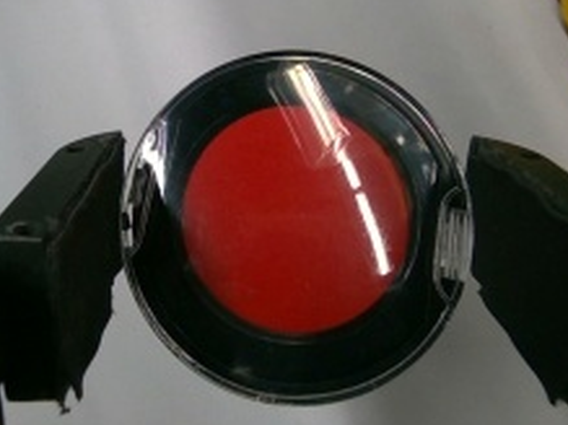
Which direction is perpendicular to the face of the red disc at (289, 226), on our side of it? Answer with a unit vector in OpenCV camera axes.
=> x=0.07, y=-0.11, z=-0.99
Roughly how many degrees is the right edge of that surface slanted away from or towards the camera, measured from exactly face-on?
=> 5° away
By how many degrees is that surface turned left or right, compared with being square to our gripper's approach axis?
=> 1° left
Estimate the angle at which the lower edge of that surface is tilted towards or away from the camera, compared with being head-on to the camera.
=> 5° towards
